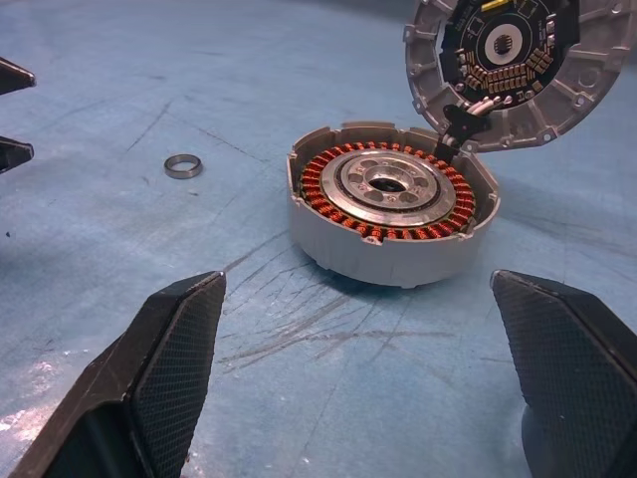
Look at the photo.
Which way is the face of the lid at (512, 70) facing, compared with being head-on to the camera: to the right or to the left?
Left.
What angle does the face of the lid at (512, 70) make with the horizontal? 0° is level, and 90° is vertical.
79°.
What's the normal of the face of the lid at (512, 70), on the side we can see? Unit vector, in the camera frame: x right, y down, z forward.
[-0.59, 0.37, -0.72]
